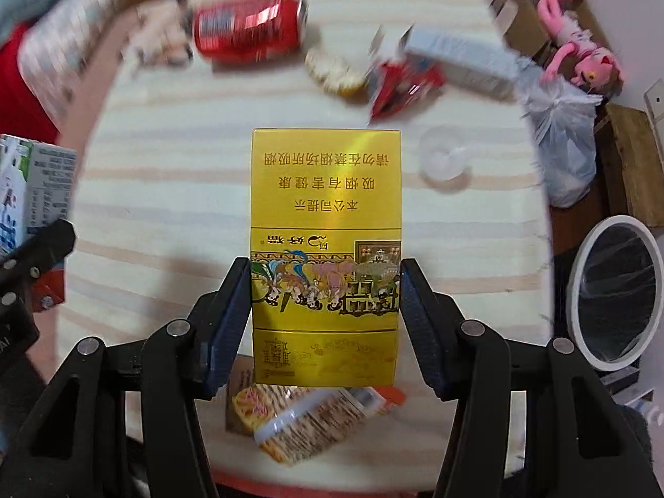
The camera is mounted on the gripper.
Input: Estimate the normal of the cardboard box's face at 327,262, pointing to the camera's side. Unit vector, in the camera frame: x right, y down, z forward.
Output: (0.02, 0.10, -0.99)
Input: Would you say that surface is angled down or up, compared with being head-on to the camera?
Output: Down.
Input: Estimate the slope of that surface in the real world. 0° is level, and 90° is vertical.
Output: 16°.
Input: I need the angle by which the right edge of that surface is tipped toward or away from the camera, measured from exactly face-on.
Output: 0°.
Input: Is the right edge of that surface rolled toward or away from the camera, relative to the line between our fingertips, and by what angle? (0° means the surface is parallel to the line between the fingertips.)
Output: 0°.
